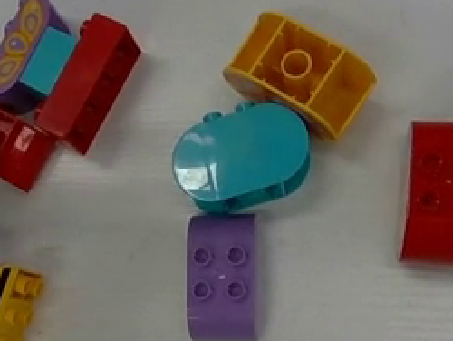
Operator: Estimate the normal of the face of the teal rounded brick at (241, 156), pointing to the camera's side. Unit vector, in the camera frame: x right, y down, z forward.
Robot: [-0.14, -0.22, -0.97]
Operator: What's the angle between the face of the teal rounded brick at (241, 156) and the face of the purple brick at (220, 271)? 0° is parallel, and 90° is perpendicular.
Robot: 3 degrees
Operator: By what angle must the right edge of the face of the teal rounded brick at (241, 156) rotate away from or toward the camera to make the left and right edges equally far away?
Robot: turn it 7 degrees away from the camera
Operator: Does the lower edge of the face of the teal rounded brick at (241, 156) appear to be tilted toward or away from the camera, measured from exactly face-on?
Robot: toward
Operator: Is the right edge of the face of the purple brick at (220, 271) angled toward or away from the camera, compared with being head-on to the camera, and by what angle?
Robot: 8 degrees toward
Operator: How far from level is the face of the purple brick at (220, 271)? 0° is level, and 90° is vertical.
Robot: 1 degree
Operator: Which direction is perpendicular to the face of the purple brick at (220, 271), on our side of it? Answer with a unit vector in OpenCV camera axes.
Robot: [-0.12, -0.27, -0.96]
